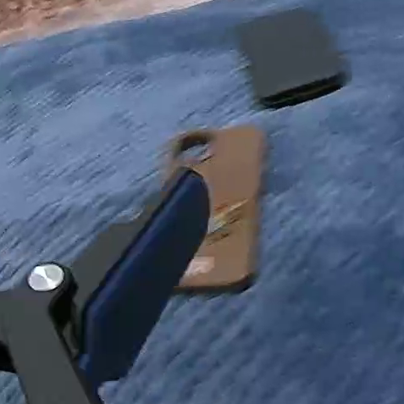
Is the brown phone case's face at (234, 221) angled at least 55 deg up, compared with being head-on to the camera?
no

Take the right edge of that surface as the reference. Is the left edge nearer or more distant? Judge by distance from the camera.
more distant

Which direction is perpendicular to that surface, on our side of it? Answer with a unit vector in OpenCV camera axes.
[-0.28, -0.68, -0.67]

